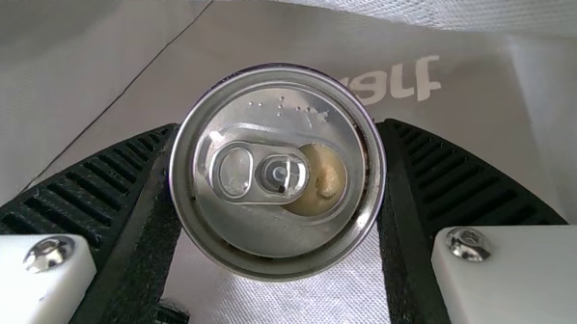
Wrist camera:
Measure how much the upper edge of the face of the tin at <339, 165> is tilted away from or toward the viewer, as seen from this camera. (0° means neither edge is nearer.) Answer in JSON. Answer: {"direction": "toward", "degrees": 2}
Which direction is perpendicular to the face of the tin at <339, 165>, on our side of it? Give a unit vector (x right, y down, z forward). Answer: [-0.05, 0.02, -1.00]
